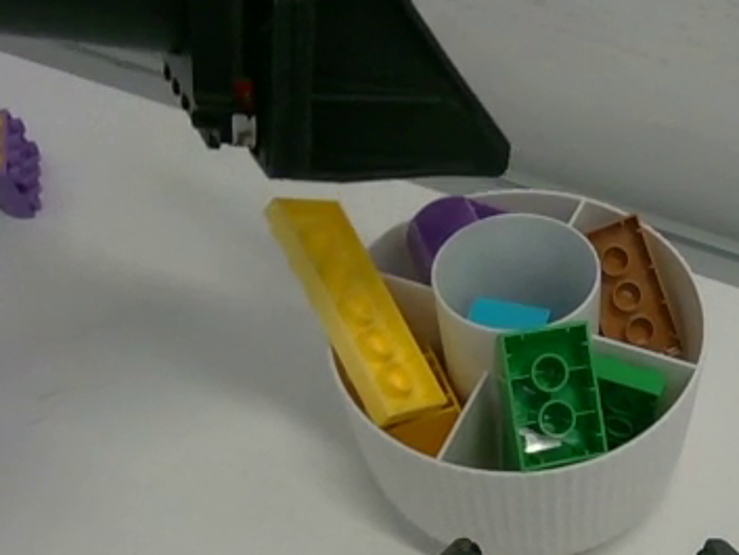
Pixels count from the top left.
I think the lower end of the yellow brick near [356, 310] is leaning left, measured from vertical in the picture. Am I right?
no
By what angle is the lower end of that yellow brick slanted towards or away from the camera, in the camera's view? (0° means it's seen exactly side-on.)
towards by 22 deg
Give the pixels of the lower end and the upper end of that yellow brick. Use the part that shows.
[413, 423] and [296, 190]
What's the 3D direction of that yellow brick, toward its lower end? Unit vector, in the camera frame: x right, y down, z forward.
x=0.40, y=0.83, z=-0.40
